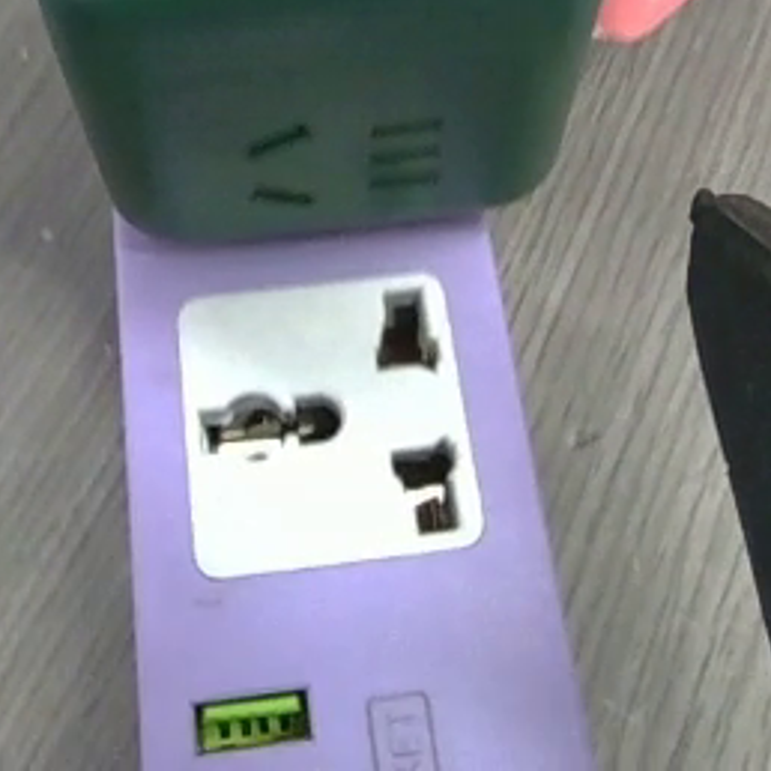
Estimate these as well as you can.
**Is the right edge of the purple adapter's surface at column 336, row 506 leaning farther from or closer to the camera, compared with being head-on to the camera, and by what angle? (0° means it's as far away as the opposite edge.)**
0°.

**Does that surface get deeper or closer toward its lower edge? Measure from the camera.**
Closer.

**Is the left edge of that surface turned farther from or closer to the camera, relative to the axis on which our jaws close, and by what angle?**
0°.

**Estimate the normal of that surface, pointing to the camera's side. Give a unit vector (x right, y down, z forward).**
x=0.03, y=-0.25, z=-0.97

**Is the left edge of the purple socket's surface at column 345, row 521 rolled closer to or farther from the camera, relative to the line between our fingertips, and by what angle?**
0°.

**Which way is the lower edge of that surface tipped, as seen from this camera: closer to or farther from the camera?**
Closer to the camera.

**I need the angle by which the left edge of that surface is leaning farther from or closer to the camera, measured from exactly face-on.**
0°.

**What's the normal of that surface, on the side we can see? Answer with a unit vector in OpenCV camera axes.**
x=0.03, y=-0.25, z=-0.97

